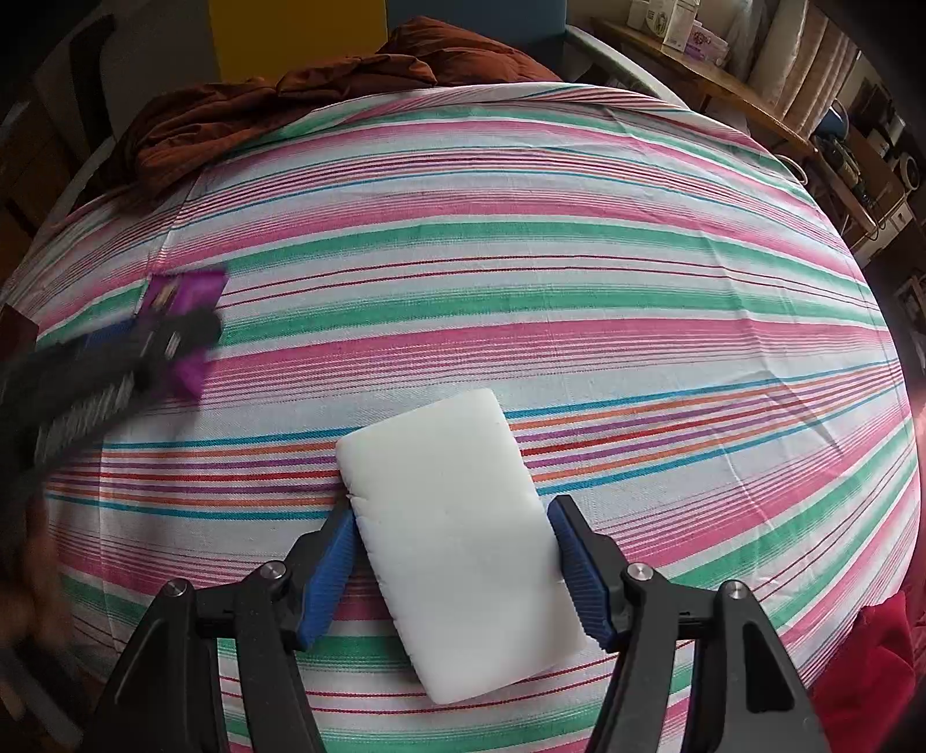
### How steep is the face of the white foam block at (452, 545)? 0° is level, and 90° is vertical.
4°

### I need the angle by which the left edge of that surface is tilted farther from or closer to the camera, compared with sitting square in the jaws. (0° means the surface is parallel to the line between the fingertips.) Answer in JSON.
{"direction": "closer", "degrees": 1}

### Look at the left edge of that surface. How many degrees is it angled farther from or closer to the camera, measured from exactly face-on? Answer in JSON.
{"direction": "closer", "degrees": 1}

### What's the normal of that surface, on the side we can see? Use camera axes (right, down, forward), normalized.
x=0.04, y=-0.44, z=-0.90

